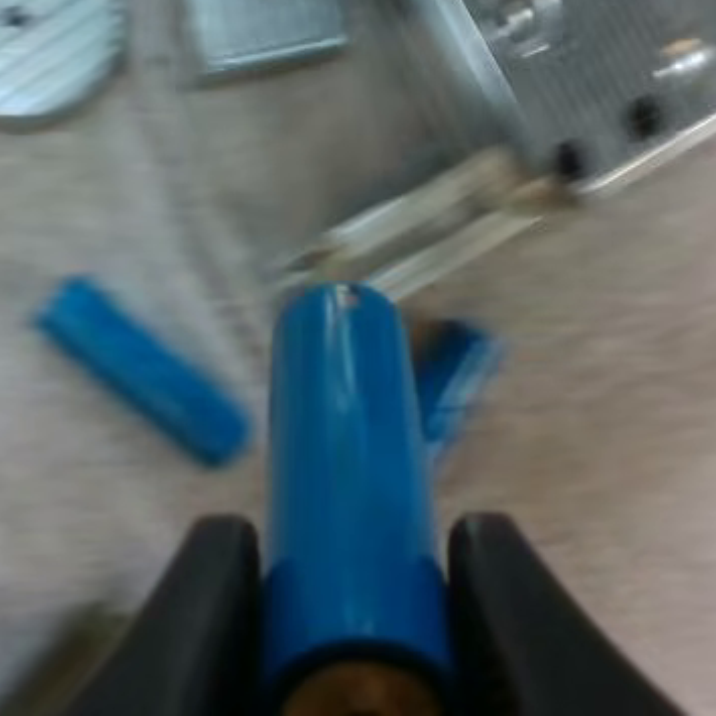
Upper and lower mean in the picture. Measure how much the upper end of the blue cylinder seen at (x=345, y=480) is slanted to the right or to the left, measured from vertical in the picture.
5 degrees to the left
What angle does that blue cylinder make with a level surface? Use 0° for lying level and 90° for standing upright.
60 degrees
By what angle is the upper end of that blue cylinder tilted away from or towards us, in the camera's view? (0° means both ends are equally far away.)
56 degrees away from us
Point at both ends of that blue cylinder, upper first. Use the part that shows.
(x=328, y=285) and (x=362, y=689)
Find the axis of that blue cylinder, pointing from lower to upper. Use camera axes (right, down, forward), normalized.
[-0.06, -0.50, 0.86]
